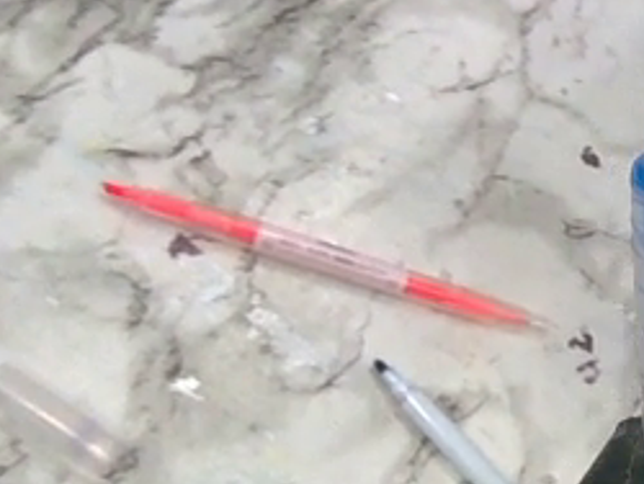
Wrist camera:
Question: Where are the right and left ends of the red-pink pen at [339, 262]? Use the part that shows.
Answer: [544, 327] and [103, 187]

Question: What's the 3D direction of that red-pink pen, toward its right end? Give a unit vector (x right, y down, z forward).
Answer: [0.95, 0.32, 0.05]

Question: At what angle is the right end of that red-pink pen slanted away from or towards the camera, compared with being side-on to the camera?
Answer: 4° away from the camera

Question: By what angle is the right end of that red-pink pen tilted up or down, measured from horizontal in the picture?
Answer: 18° down

